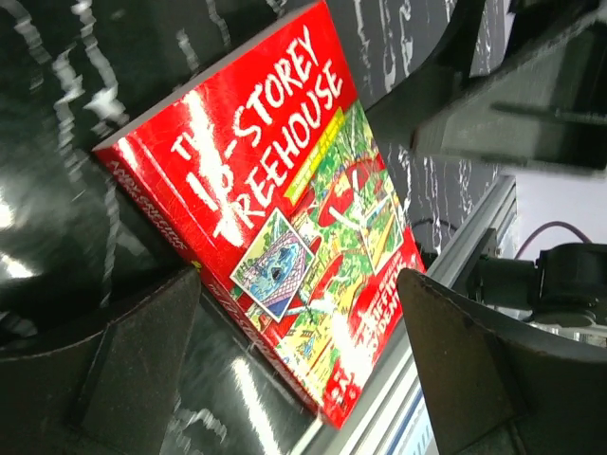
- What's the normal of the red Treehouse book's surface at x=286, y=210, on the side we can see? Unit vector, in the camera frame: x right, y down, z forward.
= x=0.75, y=0.07, z=-0.66
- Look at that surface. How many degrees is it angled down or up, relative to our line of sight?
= Down by 4 deg.
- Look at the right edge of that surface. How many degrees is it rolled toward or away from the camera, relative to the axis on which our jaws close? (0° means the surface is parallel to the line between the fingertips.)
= Away by 49 deg.
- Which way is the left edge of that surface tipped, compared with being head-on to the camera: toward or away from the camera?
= Toward.
